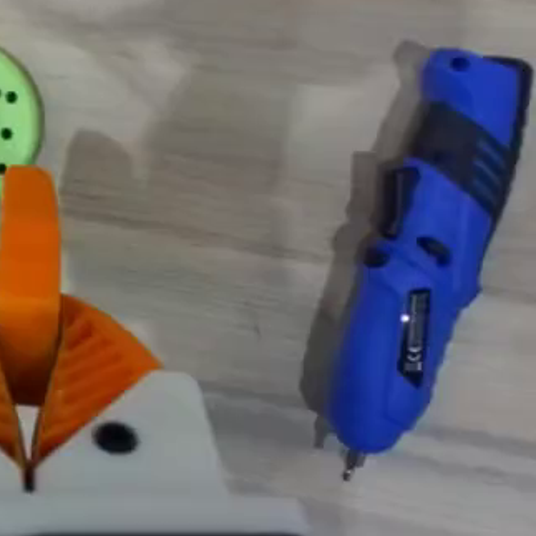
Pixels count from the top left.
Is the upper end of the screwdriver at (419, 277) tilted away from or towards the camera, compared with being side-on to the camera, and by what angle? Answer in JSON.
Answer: {"direction": "towards", "degrees": 9}
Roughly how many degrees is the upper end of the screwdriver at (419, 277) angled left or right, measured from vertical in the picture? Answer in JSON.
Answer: {"direction": "right", "degrees": 20}
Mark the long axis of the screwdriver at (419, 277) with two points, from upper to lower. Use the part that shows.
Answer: (499, 51) and (346, 480)
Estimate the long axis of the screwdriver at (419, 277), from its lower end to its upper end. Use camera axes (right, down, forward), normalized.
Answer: x=0.25, y=-0.95, z=-0.17
